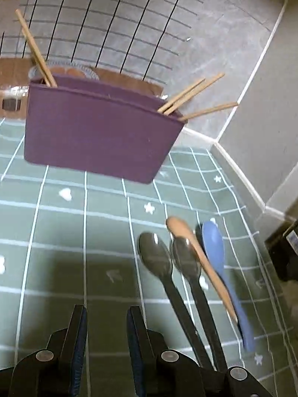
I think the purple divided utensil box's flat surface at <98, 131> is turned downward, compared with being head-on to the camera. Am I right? Yes.
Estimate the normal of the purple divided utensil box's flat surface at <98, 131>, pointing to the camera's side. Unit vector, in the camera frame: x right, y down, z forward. [0.15, 0.67, -0.72]
